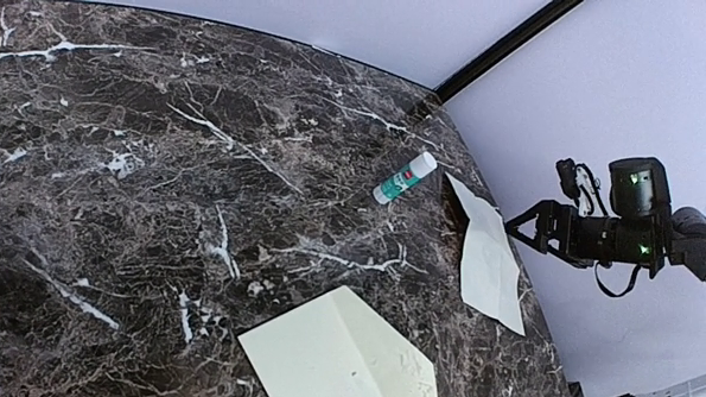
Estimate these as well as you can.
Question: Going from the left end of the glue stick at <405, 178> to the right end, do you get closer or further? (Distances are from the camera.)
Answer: closer

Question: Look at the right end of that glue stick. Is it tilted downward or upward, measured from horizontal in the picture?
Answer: upward

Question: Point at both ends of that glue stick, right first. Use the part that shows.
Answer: <434, 158> and <375, 199>

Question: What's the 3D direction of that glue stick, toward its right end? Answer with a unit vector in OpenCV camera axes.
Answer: (0.66, -0.50, -0.57)

